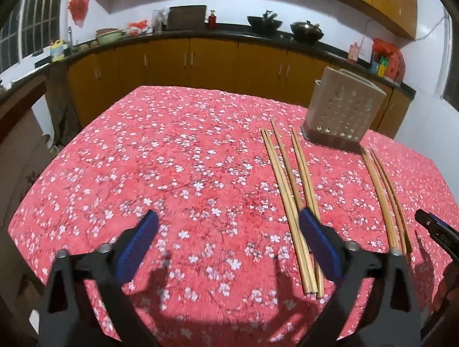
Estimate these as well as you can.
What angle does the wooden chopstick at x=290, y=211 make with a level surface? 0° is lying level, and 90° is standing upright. 1 degree
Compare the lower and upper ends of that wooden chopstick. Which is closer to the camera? the lower end
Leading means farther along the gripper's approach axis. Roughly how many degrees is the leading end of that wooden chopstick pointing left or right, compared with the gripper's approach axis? 3 degrees left
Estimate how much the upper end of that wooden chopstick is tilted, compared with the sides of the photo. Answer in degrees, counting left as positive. 16
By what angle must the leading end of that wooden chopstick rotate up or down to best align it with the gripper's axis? turn it 27 degrees down
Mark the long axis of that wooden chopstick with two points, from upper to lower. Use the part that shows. x=262, y=129 and x=310, y=293
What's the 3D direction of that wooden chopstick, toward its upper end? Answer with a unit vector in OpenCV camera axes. [-0.05, -0.72, 0.69]
